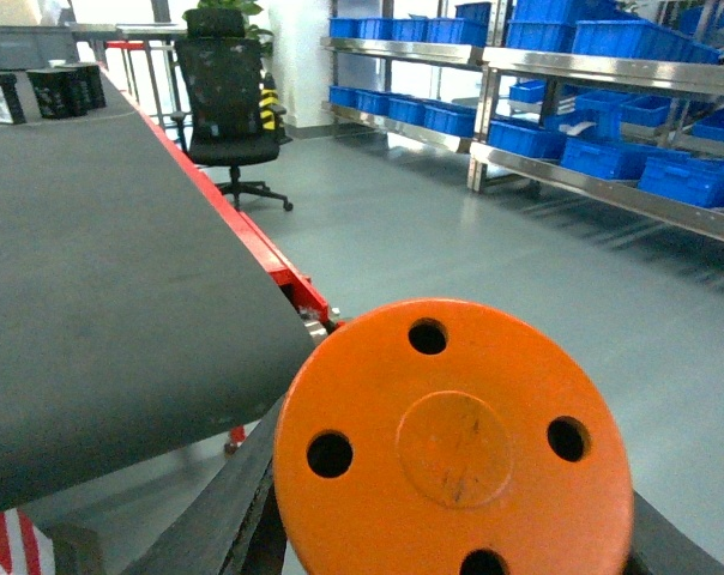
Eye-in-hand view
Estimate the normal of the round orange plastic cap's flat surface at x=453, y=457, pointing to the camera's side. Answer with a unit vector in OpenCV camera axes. x=0.01, y=-0.28, z=-0.96
